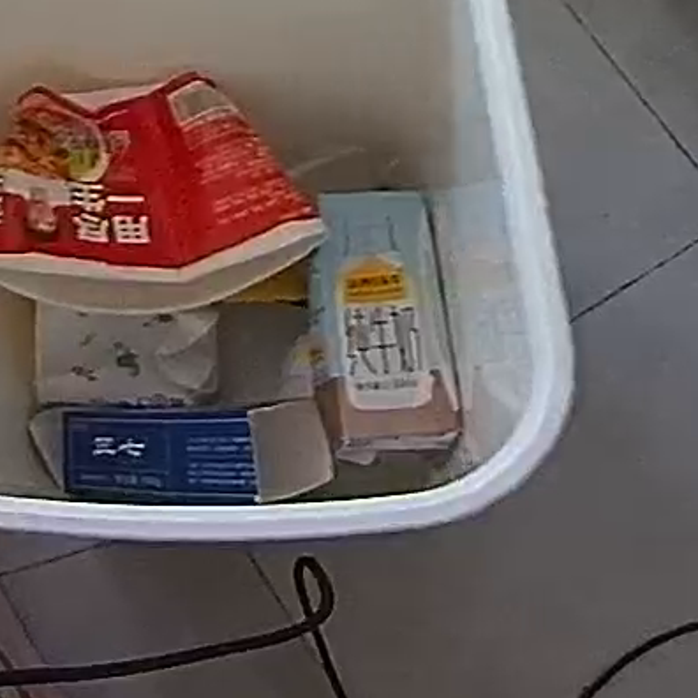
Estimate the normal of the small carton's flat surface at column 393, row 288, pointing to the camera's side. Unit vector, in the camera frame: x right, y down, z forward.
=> (0.07, -0.37, -0.93)
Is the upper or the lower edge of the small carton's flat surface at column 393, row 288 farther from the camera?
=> Upper.
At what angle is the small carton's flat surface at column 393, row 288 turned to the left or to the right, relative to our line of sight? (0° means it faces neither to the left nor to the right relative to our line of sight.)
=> 6° right.
